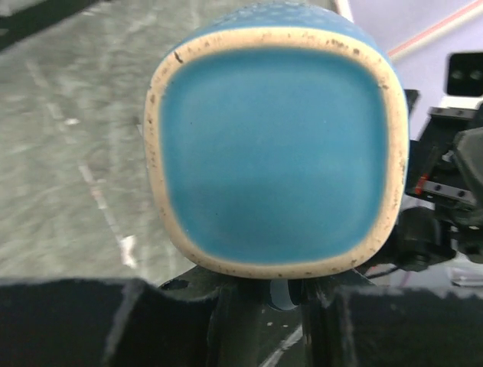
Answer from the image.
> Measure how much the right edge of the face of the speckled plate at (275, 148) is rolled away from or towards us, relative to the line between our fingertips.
1 deg towards us.
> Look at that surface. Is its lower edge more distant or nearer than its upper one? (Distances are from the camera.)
More distant.
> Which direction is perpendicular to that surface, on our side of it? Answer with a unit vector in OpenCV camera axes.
x=-0.19, y=0.30, z=-0.93
